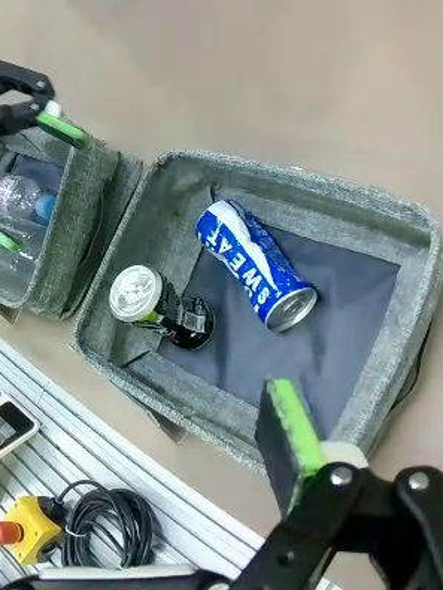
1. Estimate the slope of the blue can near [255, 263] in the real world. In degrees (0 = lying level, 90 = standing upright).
4 deg
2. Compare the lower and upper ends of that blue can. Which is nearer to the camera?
lower
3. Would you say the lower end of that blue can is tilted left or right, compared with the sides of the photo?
right
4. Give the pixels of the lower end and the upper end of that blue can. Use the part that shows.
[300, 321] and [210, 206]
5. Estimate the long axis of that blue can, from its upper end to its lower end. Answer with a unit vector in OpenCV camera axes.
(0.52, 0.74, -0.42)
